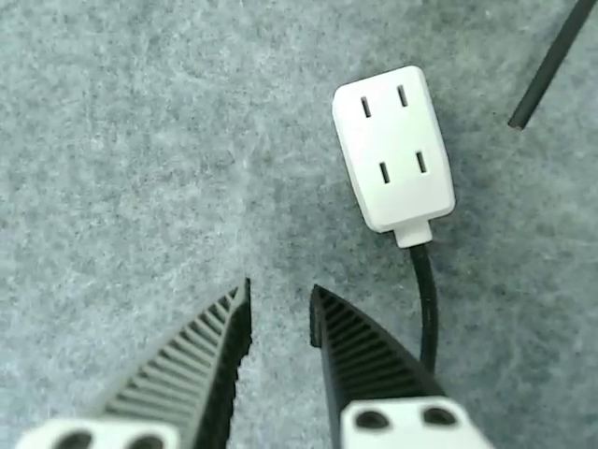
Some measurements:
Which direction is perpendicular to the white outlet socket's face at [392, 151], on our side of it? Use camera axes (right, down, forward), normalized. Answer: (-0.03, 0.02, -1.00)
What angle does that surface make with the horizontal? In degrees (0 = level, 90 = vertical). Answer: 0°.
